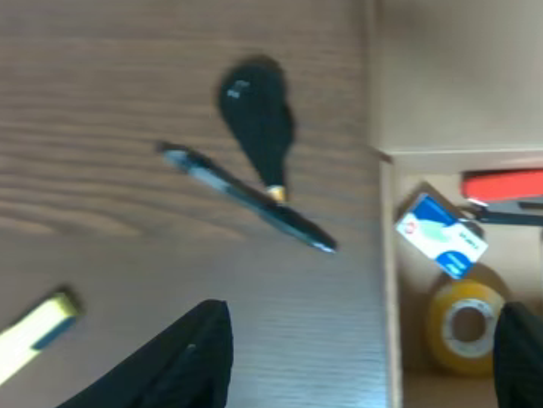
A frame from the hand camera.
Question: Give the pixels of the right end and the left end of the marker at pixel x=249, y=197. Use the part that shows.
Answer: x=335, y=249 and x=159, y=141

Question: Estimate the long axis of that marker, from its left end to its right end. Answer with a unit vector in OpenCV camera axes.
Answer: x=0.83, y=0.51, z=-0.22

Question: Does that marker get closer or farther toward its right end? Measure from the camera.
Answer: closer

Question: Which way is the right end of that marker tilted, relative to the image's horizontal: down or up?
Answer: down

